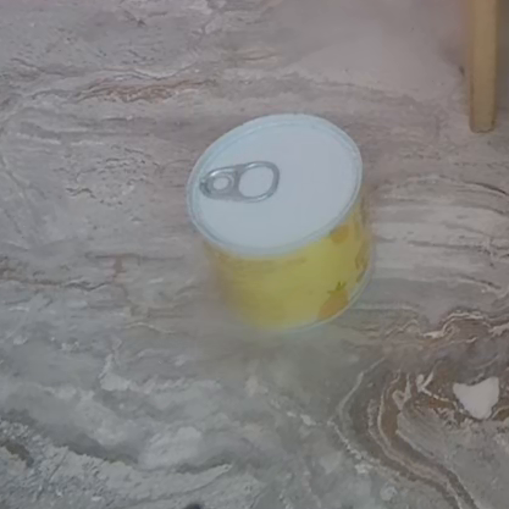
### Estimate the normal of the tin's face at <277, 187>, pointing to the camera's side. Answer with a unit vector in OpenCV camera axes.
[-0.22, -0.55, -0.81]

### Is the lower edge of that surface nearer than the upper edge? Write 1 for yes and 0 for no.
1

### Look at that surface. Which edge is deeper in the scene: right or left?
the left edge

